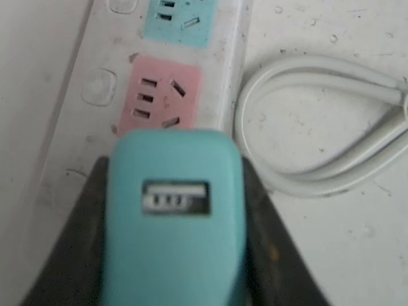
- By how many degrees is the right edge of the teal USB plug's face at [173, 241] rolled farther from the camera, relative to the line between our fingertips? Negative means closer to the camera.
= -1
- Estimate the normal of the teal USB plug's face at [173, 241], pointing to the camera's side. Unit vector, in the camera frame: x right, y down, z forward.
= (0.07, 0.05, -1.00)
